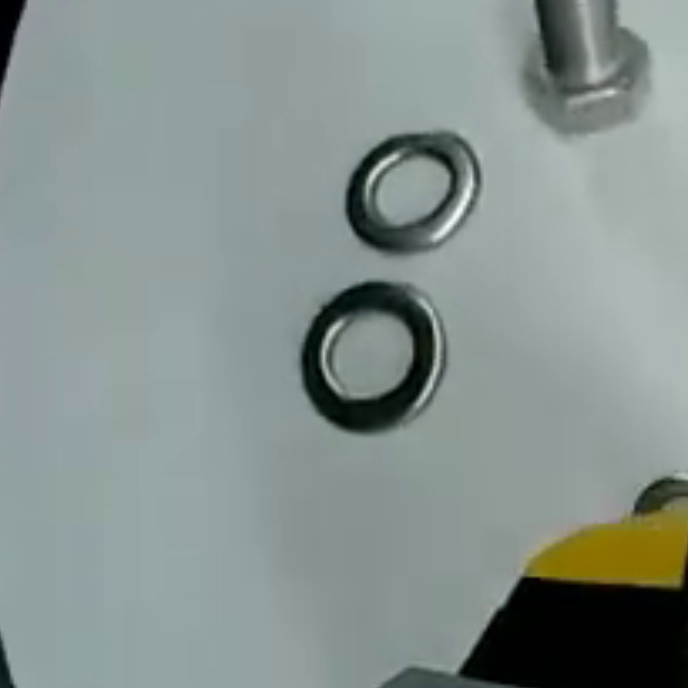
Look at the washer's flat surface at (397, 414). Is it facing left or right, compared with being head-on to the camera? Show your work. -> Normal (right, down, forward): (-0.42, -0.37, -0.83)
Result: left
